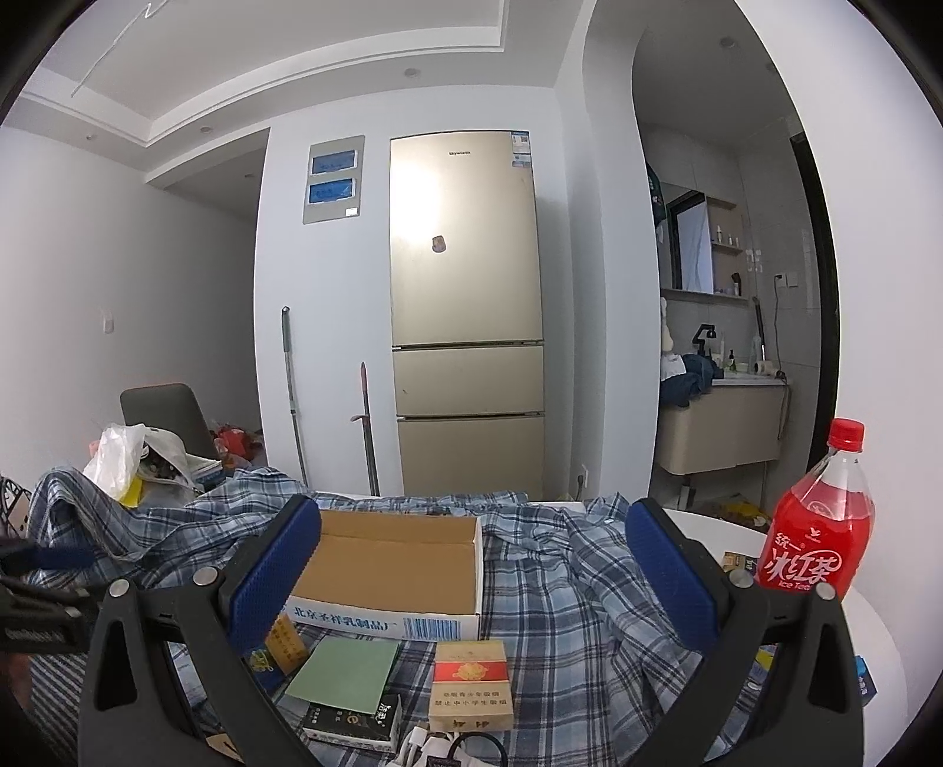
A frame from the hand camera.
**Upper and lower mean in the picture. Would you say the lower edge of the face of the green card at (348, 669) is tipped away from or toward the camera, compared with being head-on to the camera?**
Toward

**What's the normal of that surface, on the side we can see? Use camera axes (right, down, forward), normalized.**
(-0.03, -1.00, 0.06)

